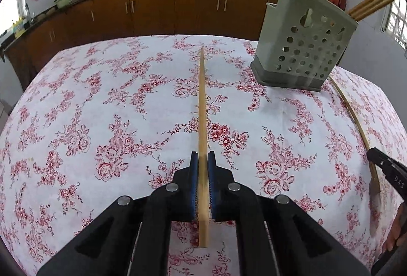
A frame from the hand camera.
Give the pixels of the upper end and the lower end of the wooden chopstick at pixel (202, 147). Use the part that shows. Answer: (201, 46) and (204, 247)
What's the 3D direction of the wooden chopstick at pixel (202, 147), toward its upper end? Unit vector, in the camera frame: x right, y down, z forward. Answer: [-0.01, -0.85, 0.52]
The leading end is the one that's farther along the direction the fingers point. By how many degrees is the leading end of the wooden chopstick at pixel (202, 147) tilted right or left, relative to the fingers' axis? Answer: Left by 1°
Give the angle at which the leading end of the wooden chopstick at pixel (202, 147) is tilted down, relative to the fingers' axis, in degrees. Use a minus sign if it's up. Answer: -36
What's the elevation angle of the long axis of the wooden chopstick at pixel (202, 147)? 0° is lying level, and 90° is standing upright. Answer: 1°
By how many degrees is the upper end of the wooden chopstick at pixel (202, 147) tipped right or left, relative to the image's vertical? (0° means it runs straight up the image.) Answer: Left by 1°
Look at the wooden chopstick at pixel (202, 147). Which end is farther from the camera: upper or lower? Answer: The upper end
